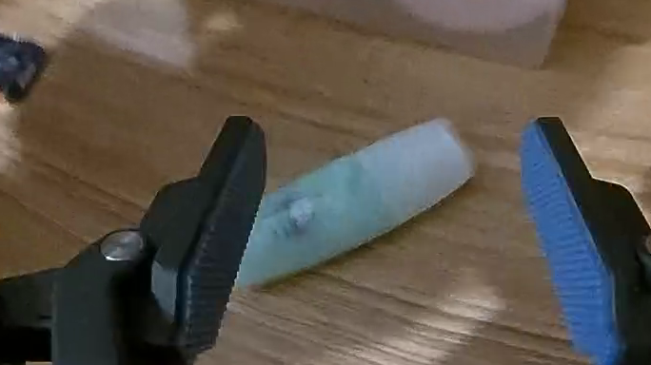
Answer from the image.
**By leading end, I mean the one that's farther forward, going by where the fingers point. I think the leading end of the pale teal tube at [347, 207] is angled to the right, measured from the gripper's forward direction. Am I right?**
yep

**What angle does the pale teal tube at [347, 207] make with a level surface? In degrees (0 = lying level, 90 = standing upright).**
1 degree

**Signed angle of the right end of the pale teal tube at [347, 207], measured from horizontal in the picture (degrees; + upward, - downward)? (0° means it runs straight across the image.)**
28

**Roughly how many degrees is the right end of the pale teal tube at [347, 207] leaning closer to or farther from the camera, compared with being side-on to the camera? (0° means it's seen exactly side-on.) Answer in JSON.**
{"direction": "farther", "degrees": 3}

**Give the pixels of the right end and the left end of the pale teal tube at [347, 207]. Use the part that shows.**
[465, 141] and [226, 268]

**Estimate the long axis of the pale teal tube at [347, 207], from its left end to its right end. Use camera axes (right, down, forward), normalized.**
[0.88, -0.47, 0.05]

